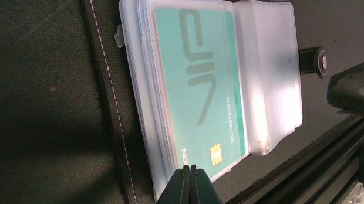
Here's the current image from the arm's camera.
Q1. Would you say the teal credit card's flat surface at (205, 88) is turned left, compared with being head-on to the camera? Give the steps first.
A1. Normal (right, down, forward): x=0.65, y=0.04, z=-0.76
Result: No

